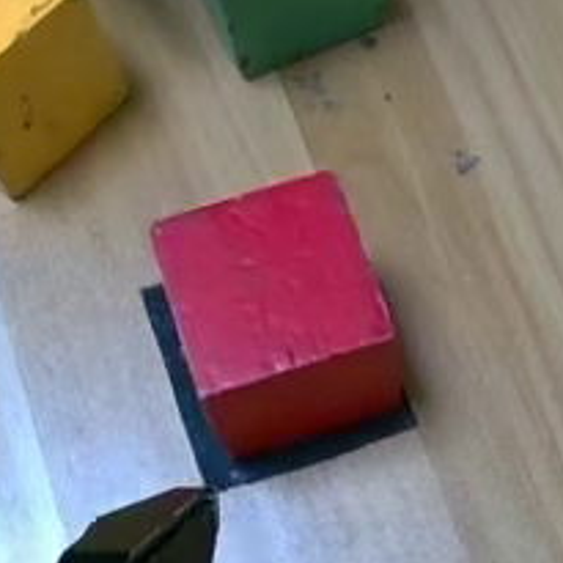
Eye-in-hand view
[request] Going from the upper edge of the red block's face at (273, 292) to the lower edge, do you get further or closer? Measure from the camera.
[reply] closer
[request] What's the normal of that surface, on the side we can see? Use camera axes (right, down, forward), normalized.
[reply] x=-0.09, y=-0.40, z=-0.91
